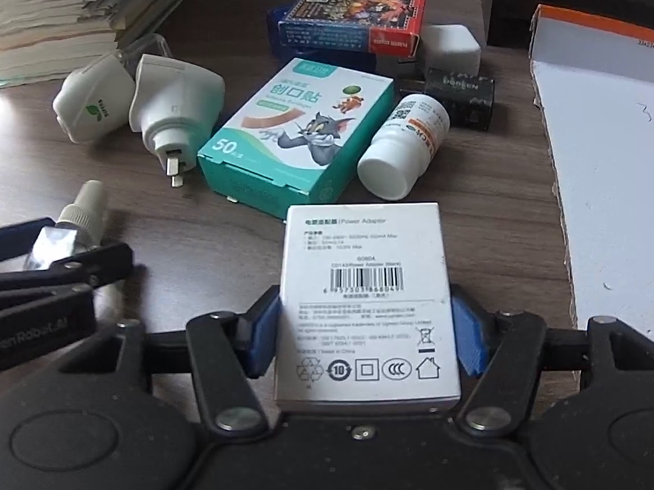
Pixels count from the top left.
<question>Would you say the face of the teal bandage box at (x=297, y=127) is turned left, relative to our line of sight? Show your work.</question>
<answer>Normal (right, down, forward): (-0.09, -0.55, -0.83)
Result: Yes</answer>
